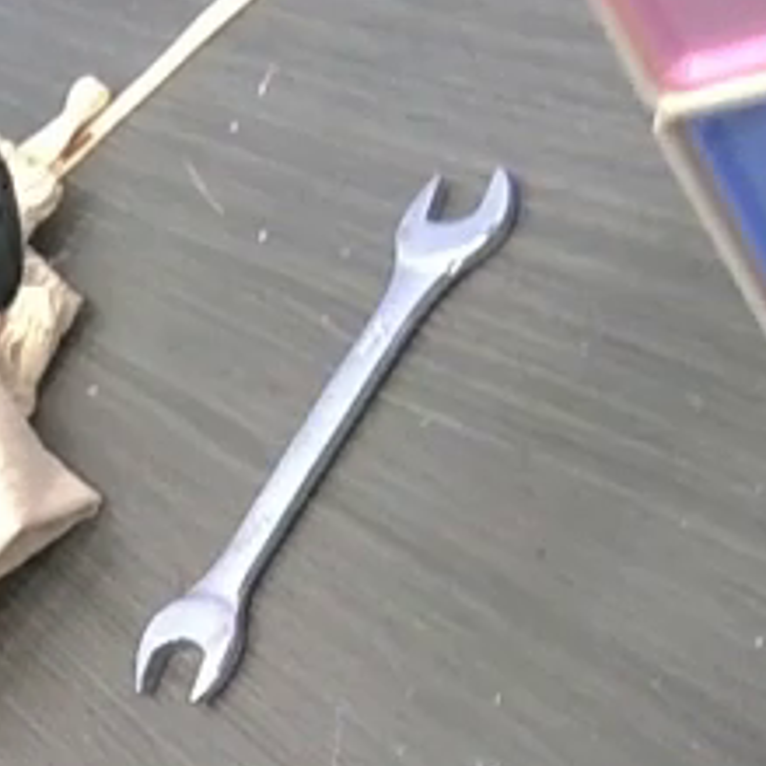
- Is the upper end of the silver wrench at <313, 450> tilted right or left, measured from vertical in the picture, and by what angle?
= 32 degrees right.
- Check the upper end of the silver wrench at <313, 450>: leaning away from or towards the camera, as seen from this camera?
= Away.
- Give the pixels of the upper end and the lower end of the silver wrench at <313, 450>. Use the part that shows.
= <492, 164> and <156, 700>
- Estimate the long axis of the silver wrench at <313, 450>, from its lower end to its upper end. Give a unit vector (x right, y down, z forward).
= (0.49, -0.83, 0.28)
